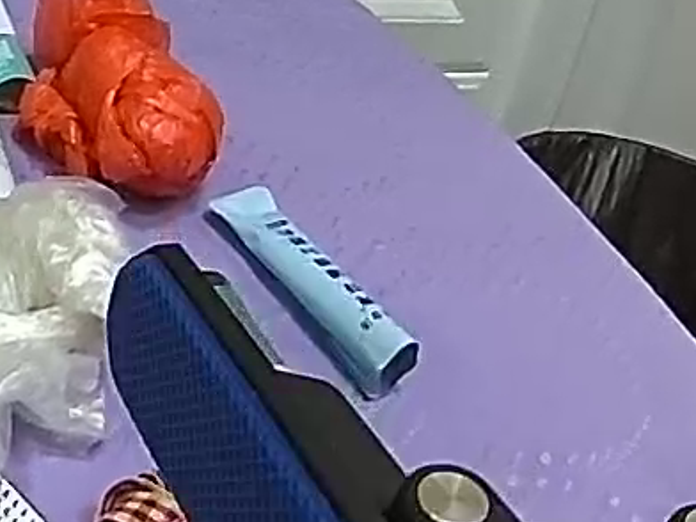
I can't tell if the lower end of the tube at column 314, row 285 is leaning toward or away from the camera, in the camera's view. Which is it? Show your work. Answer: Ends: lower column 400, row 381; upper column 224, row 190
Axis, upper to lower (right, down, forward): [0.61, 0.58, -0.55]
Result: toward
